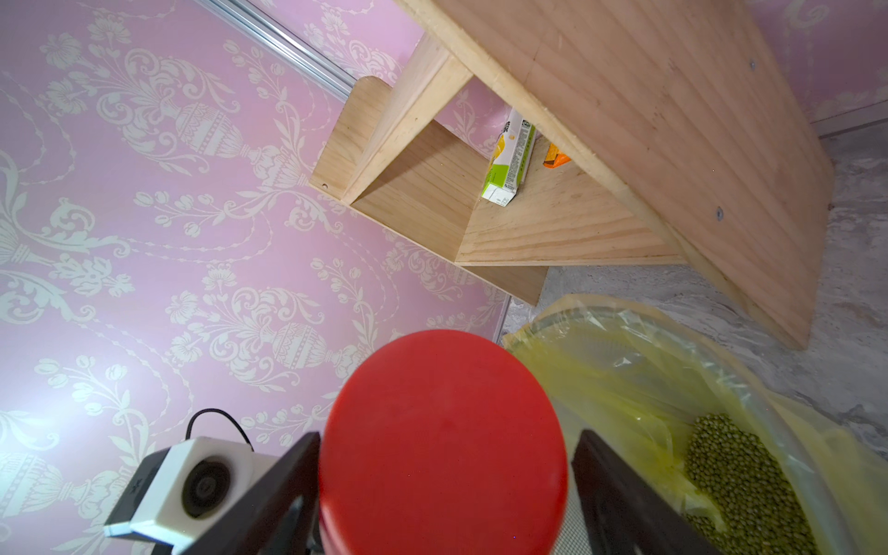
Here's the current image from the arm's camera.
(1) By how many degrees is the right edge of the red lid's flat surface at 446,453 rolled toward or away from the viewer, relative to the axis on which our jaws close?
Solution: Away by 4 degrees
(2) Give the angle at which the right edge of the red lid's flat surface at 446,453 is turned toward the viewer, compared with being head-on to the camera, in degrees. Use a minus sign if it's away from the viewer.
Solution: -5
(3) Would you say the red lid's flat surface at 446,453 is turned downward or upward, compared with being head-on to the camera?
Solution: Up
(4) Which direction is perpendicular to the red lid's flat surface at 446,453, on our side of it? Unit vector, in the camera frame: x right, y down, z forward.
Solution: (0.07, -0.64, -0.77)
